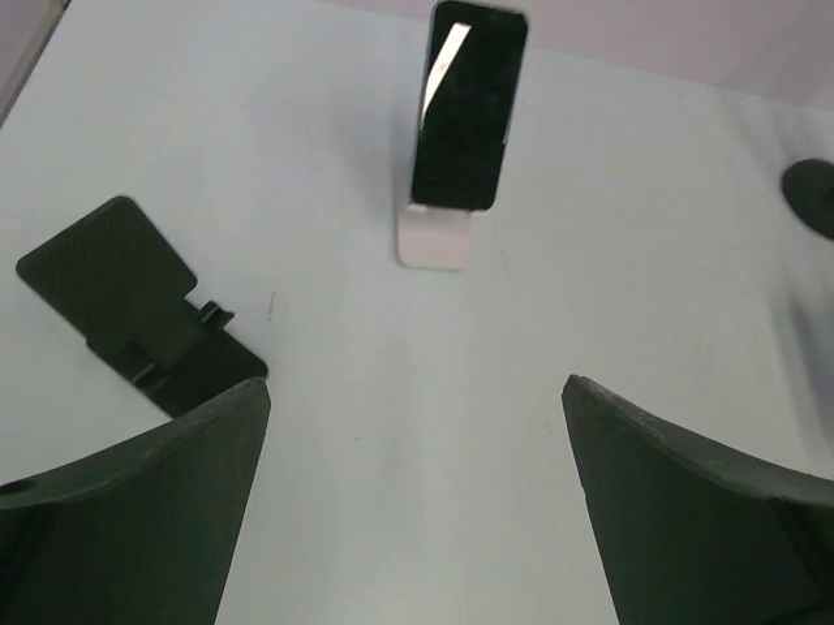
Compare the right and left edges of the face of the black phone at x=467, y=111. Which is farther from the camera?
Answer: Right.
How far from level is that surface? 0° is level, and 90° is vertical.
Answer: 52 deg.
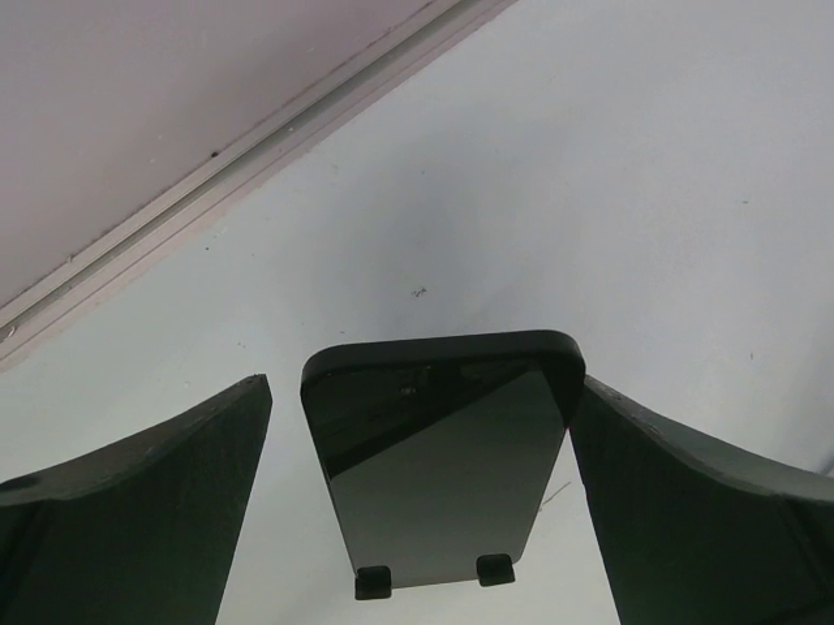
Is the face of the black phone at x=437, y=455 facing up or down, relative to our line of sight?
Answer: Down.
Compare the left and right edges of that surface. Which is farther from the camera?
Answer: Right.
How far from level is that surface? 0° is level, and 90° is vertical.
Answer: 47 deg.
